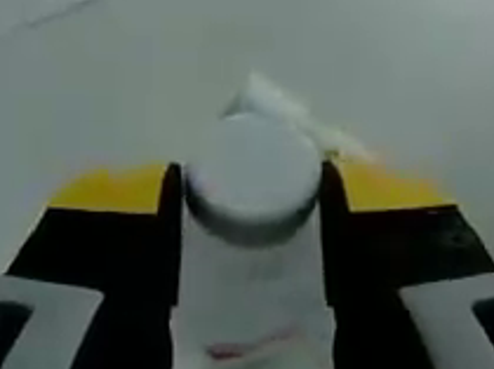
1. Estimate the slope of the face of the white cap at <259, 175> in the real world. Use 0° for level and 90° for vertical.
9 degrees
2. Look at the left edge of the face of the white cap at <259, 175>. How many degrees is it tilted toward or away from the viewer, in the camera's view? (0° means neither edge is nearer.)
2 degrees toward the viewer
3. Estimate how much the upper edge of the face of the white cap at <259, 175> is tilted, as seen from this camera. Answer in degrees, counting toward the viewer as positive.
-36
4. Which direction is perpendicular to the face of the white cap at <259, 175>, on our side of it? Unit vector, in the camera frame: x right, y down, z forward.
(0.01, -0.58, -0.82)
